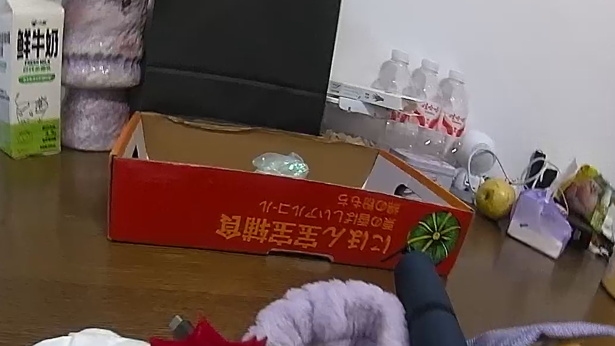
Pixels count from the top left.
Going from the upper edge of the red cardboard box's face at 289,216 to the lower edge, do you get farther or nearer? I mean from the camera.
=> Farther
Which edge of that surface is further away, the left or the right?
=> Right
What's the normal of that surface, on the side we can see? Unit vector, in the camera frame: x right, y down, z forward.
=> x=0.26, y=0.34, z=-0.91
